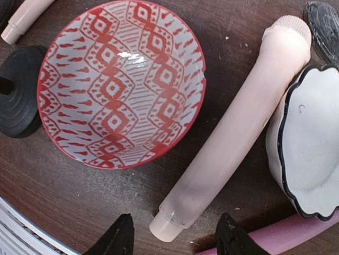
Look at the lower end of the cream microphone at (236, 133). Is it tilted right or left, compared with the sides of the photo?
Left
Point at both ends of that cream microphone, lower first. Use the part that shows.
(156, 237) and (298, 18)
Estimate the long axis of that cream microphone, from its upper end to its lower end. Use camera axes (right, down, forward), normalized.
(-0.57, 0.82, 0.04)
